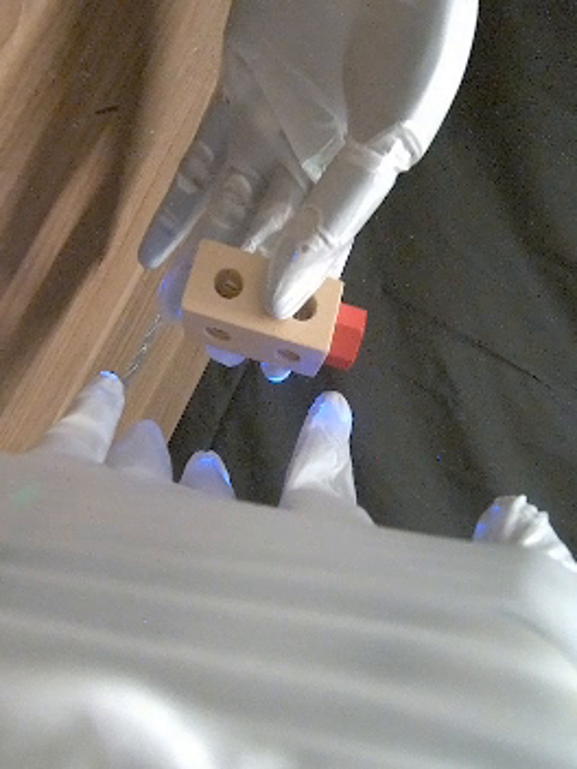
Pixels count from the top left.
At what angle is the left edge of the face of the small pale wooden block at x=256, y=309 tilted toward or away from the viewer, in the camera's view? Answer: toward by 1°
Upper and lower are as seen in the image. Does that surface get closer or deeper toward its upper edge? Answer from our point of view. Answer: deeper
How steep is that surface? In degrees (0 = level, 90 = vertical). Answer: 88°
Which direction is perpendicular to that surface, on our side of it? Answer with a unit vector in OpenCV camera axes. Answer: x=0.08, y=-0.19, z=-0.98
